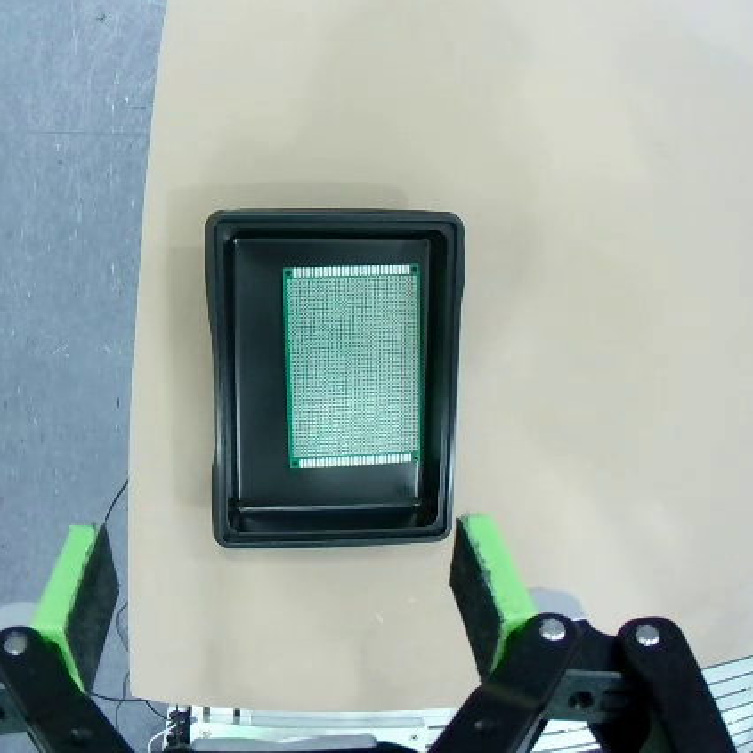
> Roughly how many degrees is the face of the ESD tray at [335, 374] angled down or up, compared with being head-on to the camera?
12° down
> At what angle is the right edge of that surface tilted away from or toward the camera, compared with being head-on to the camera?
6° away
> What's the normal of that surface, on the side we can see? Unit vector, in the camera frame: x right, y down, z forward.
(0.16, 0.21, -0.96)
